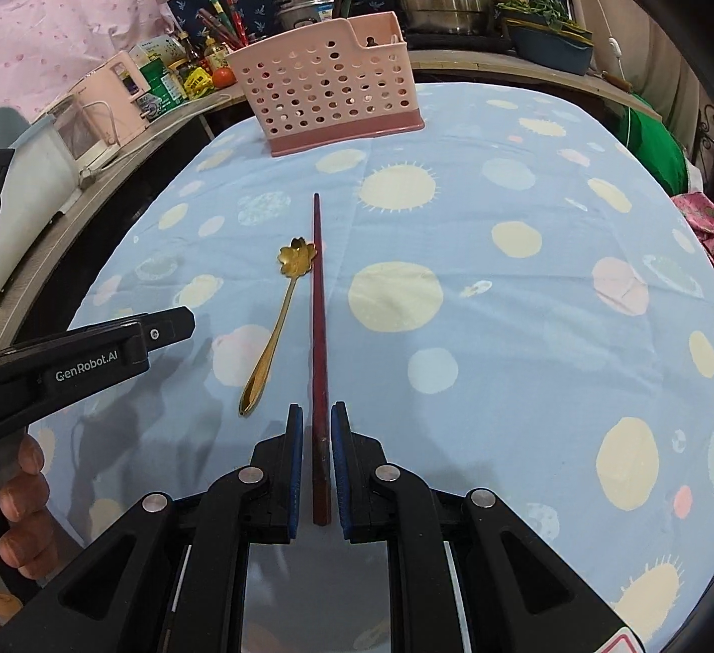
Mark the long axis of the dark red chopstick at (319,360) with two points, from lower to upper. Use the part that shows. (321,525) and (316,193)
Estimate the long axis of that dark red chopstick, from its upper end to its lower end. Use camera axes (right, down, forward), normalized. (0.08, 0.82, -0.56)
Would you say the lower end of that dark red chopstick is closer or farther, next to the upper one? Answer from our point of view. closer
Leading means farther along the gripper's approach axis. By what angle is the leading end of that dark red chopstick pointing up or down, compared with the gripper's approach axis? 43° up
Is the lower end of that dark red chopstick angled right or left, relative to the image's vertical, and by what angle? 1° right
